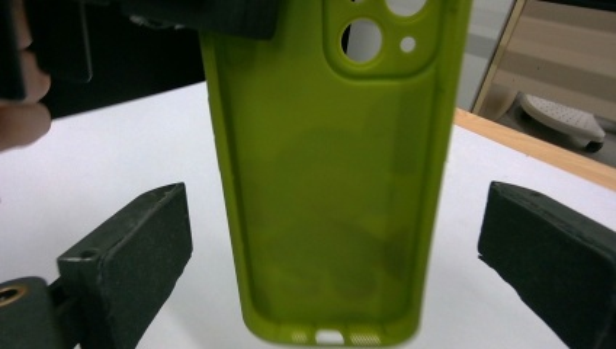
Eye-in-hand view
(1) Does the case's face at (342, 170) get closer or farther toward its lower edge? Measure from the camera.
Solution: Farther
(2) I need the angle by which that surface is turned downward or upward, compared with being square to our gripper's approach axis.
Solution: Downward by 5 deg
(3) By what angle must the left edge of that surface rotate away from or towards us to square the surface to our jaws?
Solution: Turn it towards us by 3 deg
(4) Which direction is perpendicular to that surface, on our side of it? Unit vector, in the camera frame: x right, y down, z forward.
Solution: x=-0.06, y=0.39, z=-0.92
